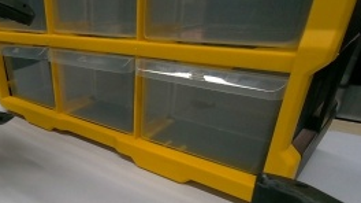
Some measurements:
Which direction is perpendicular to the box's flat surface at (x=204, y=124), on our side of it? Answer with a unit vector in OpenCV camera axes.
(-0.48, 0.29, -0.83)
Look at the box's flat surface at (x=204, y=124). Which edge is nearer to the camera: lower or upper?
upper
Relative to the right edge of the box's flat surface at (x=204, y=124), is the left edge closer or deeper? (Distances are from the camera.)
deeper
